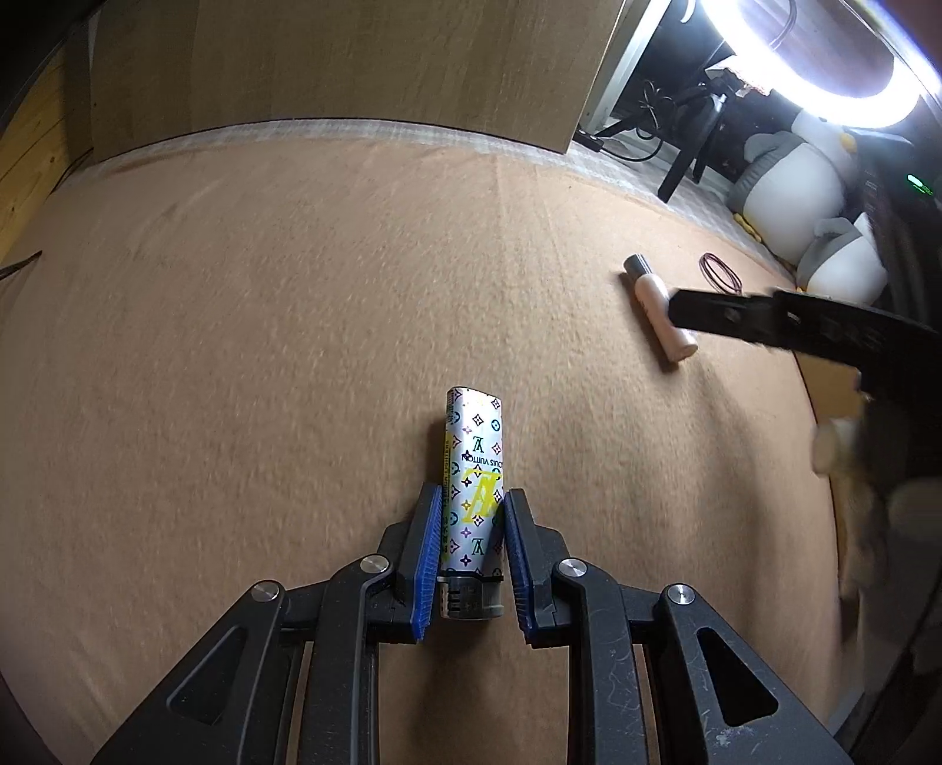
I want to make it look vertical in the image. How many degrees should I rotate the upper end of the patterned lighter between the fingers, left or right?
Turn it 2 degrees left.
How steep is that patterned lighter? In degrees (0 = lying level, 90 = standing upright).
2 degrees.
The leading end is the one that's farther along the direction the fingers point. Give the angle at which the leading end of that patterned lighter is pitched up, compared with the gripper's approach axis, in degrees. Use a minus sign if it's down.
47
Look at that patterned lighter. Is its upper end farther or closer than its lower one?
Farther.
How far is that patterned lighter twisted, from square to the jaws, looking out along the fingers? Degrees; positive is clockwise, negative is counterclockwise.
2
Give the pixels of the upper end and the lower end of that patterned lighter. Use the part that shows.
x=474, y=387 and x=468, y=619
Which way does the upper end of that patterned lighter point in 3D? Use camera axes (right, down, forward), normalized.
[0.03, -0.86, 0.51]
